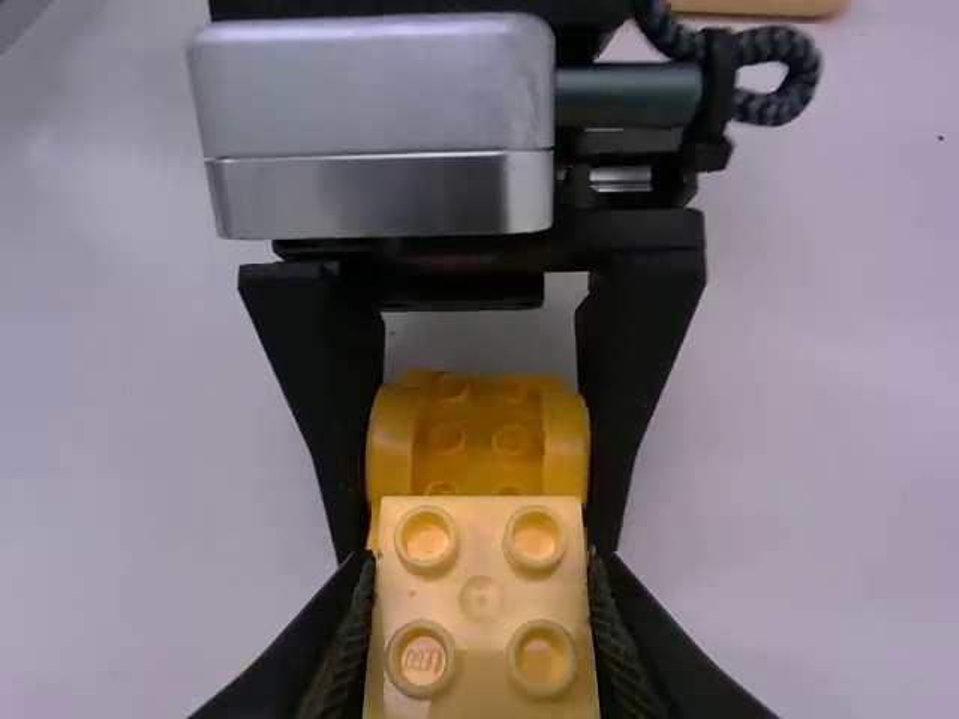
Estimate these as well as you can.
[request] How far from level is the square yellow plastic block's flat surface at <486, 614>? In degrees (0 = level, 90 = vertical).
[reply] 6 degrees.
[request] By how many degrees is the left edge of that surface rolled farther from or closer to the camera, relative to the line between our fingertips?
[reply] 0 degrees.
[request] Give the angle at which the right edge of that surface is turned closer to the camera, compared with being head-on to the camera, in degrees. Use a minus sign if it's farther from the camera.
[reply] 1
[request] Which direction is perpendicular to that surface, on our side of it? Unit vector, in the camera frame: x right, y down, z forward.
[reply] (-0.03, -0.52, -0.86)
